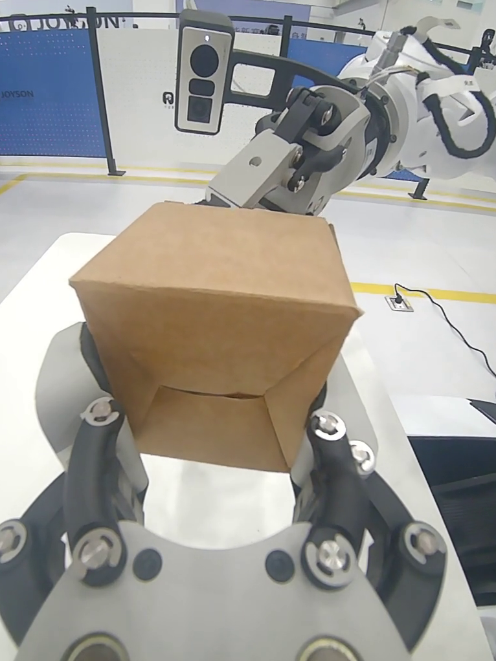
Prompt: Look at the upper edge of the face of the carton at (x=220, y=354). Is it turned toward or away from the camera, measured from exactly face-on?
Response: toward

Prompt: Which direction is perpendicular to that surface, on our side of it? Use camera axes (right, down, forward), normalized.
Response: (-0.03, 0.63, -0.78)

